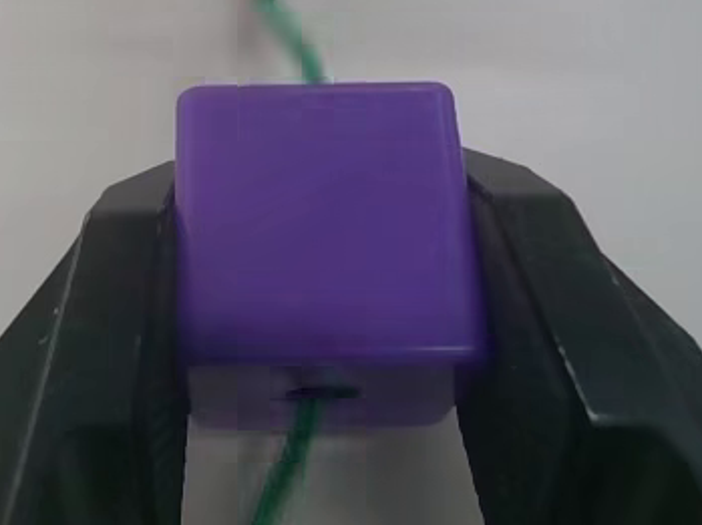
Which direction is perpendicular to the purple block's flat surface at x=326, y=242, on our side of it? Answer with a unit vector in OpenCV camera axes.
[0.08, -0.28, -0.96]
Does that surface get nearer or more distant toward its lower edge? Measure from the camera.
nearer
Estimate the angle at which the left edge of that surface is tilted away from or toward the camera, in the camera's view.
3 deg toward the camera
